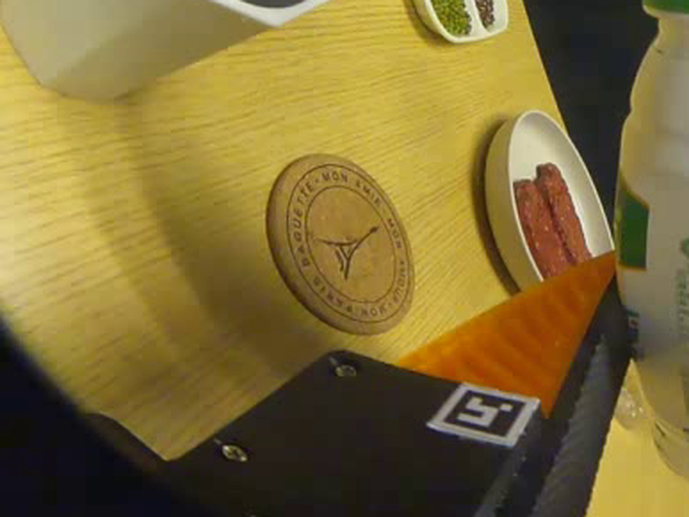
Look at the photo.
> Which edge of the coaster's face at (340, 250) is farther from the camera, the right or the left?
Right.
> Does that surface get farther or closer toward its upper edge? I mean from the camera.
Farther.
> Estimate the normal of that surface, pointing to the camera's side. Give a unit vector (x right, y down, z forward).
[0.64, -0.19, -0.75]
